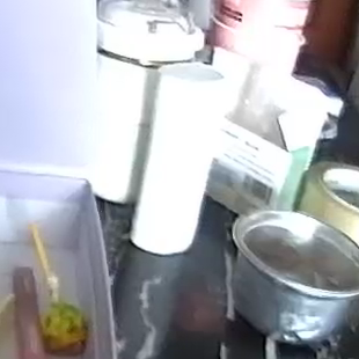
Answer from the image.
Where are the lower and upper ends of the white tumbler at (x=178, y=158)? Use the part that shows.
(x=158, y=254) and (x=196, y=61)

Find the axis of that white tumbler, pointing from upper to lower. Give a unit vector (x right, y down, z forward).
(-0.20, 0.88, 0.43)

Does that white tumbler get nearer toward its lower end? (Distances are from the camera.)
No

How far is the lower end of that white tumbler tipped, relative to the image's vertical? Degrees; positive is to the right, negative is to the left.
-11

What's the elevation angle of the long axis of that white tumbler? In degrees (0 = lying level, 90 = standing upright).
90°

